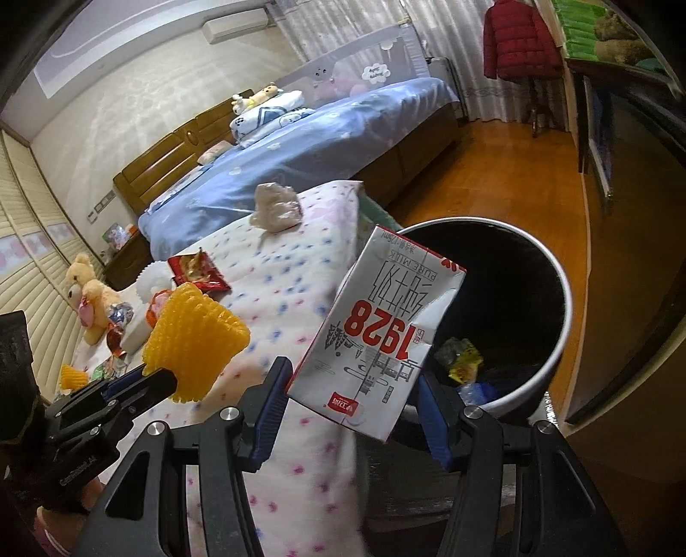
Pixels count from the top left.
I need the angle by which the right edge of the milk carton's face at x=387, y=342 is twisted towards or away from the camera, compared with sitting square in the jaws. towards the camera by 4°
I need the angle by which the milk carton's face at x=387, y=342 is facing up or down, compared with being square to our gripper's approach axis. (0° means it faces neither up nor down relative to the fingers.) up by 27°
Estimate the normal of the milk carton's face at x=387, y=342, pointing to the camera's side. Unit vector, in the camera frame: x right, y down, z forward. [-0.08, -0.27, -0.96]
